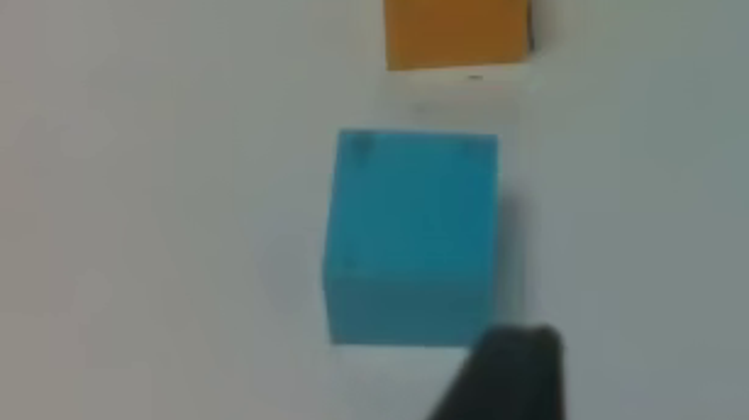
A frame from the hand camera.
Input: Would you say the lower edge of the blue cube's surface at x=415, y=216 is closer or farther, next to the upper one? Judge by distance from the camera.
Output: closer
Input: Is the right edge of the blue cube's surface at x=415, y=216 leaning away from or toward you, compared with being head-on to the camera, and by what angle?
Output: 2 degrees toward
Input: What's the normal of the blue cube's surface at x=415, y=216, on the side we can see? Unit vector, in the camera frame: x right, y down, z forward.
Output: x=-0.05, y=-0.49, z=-0.87
